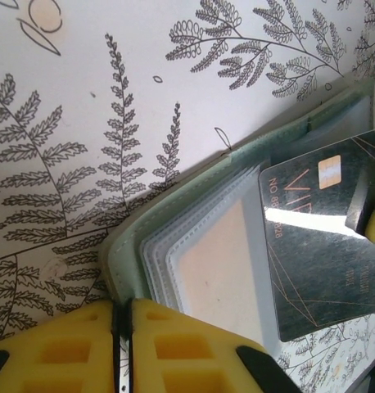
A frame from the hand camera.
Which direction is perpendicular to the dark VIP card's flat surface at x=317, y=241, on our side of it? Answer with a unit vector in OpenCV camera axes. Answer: (0.35, 0.37, -0.86)
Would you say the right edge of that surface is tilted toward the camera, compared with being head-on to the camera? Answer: No
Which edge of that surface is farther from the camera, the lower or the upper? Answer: Lower
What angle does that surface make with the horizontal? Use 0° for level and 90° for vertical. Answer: 27 degrees
